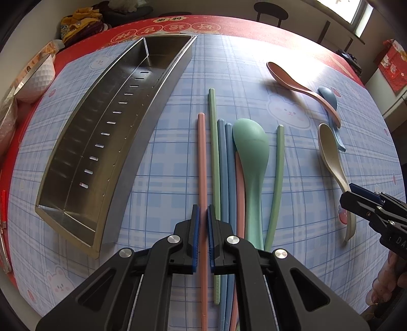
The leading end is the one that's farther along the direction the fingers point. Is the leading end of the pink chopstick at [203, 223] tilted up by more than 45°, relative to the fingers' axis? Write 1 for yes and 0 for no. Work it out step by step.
Ends: upper [201, 112]; lower [204, 330]
Axis, lower to upper (right, down, forward): [-0.02, -0.94, 0.34]
Fingers: [-0.02, -0.24, 0.97]
Result: 1
